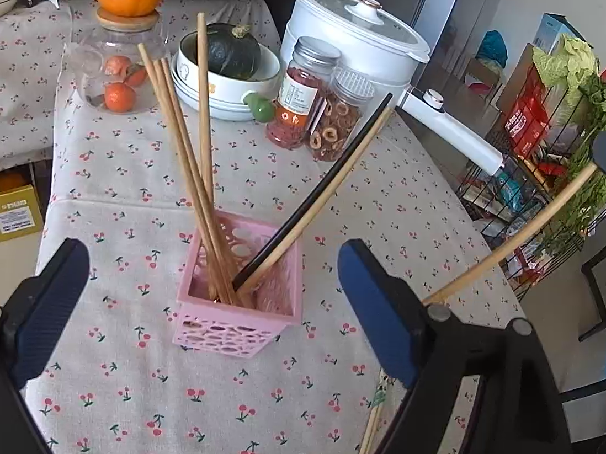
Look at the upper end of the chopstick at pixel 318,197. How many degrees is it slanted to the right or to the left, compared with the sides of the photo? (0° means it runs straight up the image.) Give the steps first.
Ends: upper 394,95; lower 234,292
Result: Right by 39°
